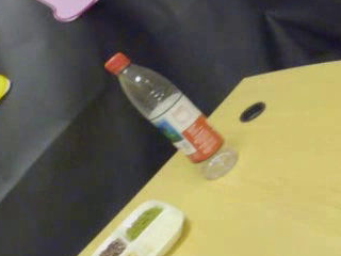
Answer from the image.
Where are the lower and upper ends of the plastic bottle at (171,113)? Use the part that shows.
(224,173) and (110,57)

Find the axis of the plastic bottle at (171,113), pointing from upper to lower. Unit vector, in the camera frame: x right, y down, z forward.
x=0.63, y=0.77, z=0.09

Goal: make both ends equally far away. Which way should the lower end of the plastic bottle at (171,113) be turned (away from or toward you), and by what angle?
Turn it 3° toward me

